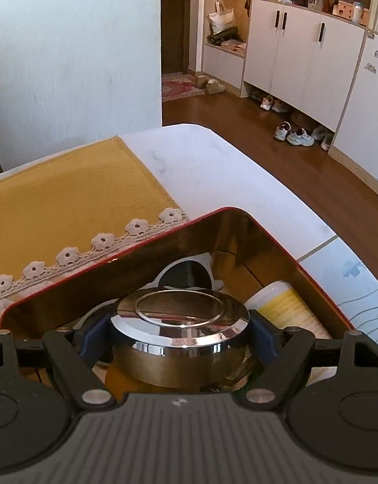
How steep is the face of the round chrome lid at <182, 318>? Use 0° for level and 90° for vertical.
31°

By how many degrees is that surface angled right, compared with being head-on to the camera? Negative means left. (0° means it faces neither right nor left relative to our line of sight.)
4

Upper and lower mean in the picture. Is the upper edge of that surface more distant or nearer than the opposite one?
More distant

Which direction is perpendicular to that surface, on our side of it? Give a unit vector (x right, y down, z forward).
(0.05, -0.93, -0.36)

